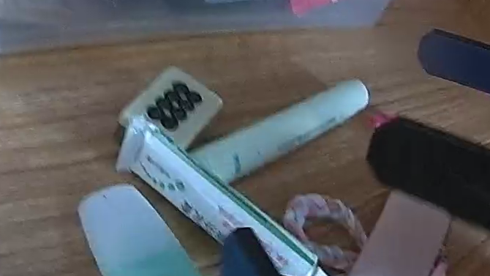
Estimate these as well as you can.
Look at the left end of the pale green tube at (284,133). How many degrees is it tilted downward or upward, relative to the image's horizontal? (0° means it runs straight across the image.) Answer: 27 degrees downward
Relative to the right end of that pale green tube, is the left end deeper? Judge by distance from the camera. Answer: nope
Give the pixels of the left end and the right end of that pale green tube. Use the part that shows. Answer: (198,175) and (367,88)
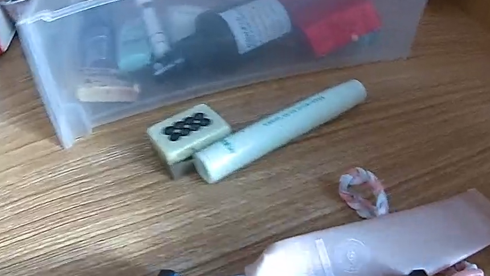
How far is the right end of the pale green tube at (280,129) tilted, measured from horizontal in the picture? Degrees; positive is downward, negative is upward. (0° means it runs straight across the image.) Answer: -27
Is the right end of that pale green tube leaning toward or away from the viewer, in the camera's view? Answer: away from the viewer
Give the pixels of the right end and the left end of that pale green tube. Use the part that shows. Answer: (364,88) and (198,173)
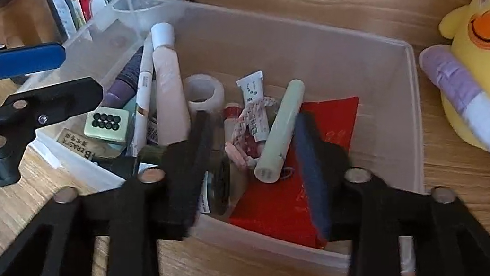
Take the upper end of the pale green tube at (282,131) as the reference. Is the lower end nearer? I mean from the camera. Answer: yep
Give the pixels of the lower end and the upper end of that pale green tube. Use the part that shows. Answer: (264,182) and (298,79)
